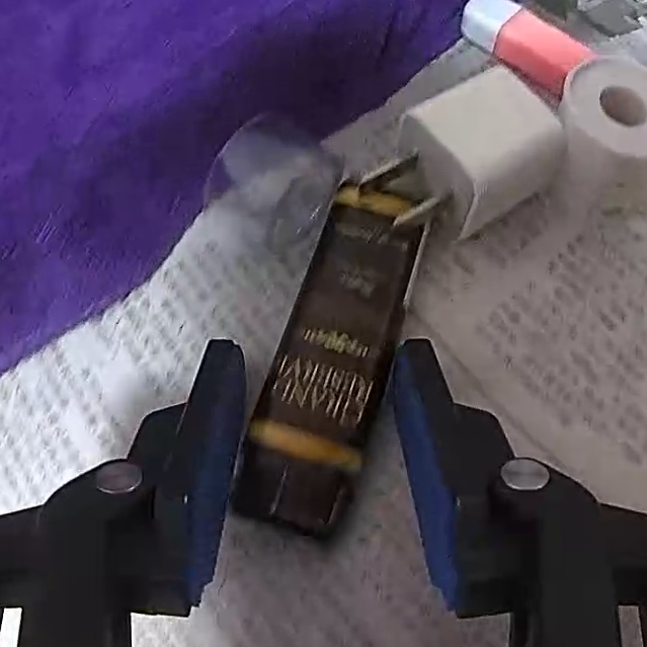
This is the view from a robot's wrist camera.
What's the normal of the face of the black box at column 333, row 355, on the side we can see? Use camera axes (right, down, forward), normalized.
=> x=0.00, y=-0.36, z=-0.93
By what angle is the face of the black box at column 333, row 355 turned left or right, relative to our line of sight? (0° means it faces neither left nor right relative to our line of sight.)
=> 1° right
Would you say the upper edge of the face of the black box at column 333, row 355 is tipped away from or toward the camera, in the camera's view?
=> away
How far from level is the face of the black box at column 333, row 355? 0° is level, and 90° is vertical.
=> 0°
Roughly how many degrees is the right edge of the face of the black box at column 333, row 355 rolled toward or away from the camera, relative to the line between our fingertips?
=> 1° toward
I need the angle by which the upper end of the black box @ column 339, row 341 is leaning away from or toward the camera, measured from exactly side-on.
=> 21° away
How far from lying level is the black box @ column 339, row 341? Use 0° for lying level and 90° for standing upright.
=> 0°
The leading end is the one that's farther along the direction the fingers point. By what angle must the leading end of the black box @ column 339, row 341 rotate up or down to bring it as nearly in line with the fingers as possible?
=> turn it 43° down
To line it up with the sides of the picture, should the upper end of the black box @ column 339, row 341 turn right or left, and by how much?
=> turn it 17° left
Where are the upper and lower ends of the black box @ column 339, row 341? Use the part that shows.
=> column 396, row 152 and column 278, row 528
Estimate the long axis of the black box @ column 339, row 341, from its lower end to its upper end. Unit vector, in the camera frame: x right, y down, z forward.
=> x=0.29, y=-0.89, z=0.34
